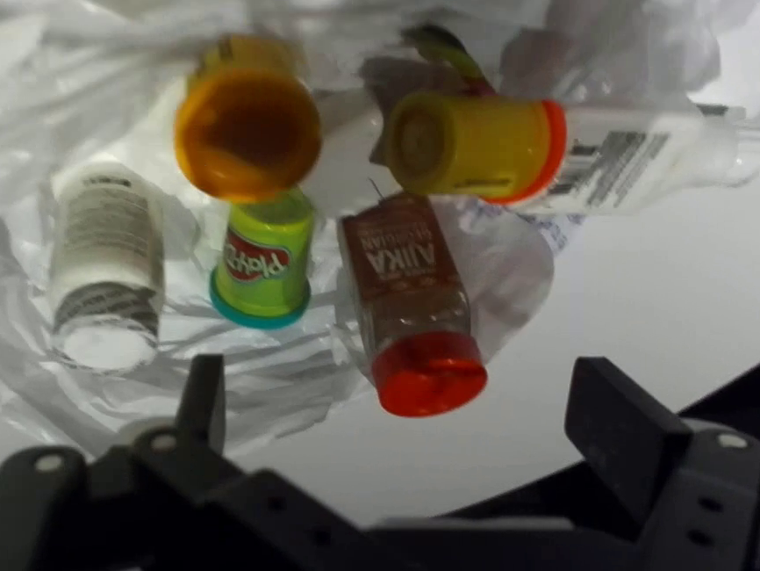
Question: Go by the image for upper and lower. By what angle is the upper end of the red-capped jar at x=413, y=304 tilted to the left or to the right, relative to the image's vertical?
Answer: 13 degrees left

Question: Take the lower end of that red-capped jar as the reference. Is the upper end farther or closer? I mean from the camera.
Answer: farther

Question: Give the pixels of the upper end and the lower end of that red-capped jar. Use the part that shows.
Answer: x=388, y=198 and x=438, y=414

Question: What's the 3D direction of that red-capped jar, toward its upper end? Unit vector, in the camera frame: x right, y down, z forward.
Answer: (-0.18, -0.87, 0.46)

